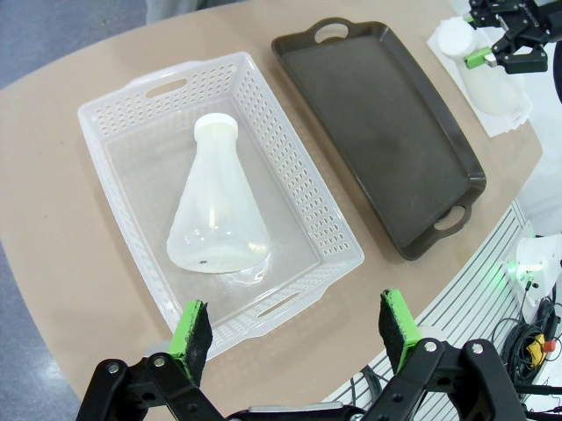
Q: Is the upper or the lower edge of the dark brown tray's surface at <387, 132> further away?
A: upper
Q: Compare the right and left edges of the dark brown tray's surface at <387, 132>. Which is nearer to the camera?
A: left
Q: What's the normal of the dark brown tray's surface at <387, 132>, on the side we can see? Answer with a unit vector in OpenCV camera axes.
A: [0.30, -0.23, -0.93]
